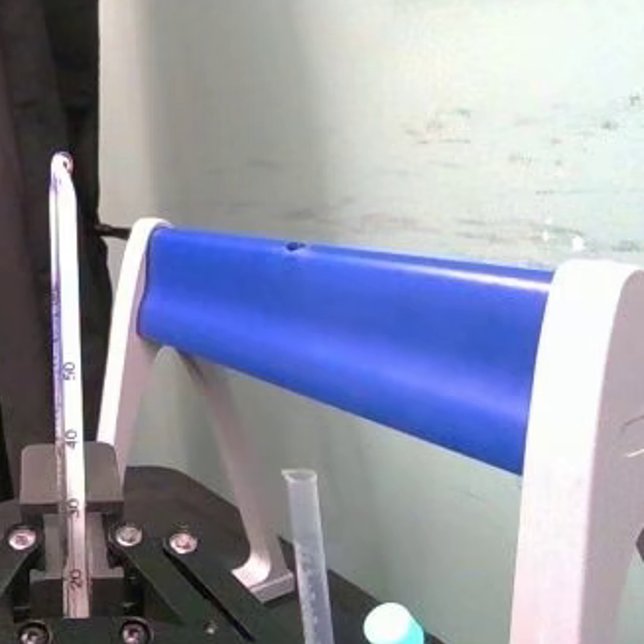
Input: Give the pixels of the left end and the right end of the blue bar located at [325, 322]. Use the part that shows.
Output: [144, 268] and [541, 388]
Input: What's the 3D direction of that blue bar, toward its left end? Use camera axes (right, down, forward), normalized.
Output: (-0.66, -0.19, 0.73)
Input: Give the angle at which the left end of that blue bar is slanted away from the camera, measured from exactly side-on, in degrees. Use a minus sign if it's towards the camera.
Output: 49
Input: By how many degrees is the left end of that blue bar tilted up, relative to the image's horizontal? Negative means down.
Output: 17
